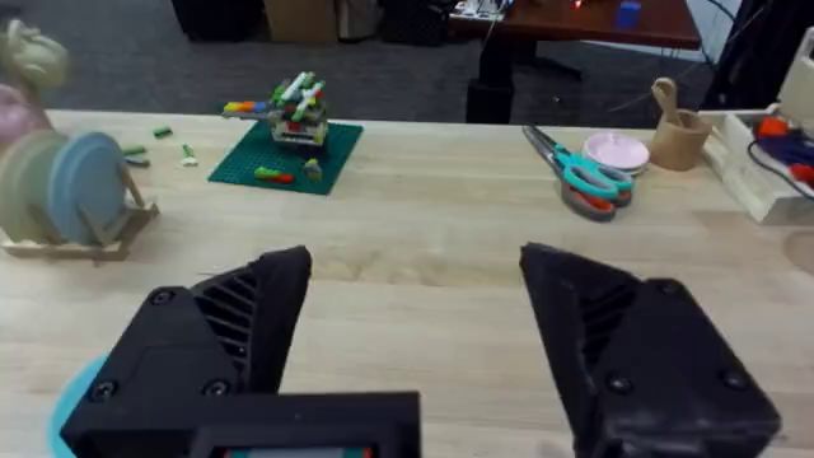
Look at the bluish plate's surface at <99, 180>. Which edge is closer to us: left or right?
the left edge
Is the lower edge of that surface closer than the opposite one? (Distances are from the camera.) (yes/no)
no
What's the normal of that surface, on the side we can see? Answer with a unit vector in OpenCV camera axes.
x=0.99, y=0.13, z=-0.01
